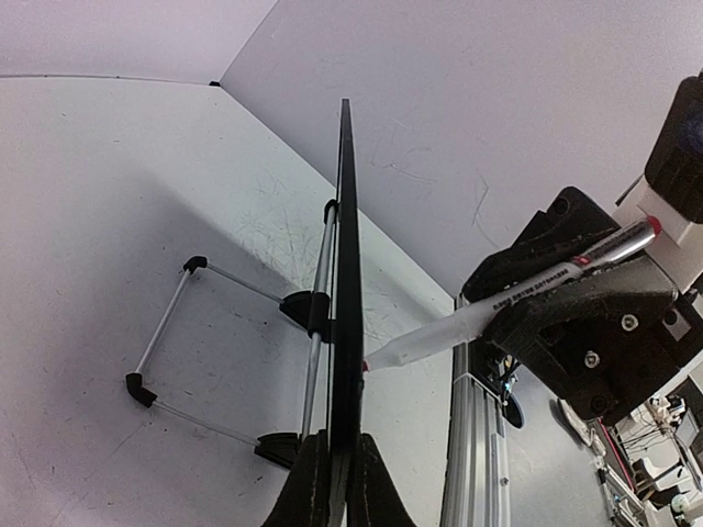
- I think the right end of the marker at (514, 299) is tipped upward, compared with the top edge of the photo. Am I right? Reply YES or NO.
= YES
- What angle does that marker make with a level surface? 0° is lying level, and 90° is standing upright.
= 46°.
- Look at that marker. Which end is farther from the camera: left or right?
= The right end.
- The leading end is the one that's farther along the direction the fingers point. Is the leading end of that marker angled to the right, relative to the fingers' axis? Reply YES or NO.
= YES
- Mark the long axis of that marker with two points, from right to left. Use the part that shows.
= (658, 221) and (364, 365)
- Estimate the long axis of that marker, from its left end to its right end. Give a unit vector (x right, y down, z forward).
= x=0.93, y=-0.33, z=0.17
